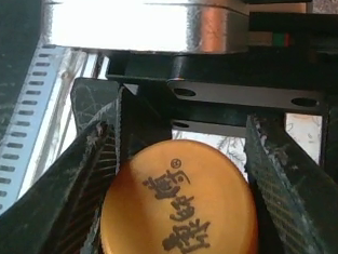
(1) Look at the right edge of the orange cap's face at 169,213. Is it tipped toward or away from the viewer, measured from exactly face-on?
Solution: Toward.
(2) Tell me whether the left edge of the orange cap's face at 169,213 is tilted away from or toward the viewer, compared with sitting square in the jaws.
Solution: Away.
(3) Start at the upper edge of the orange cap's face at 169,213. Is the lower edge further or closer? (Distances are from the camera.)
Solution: Closer.
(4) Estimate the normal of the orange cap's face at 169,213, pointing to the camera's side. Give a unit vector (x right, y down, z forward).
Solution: [-0.18, -0.48, -0.86]
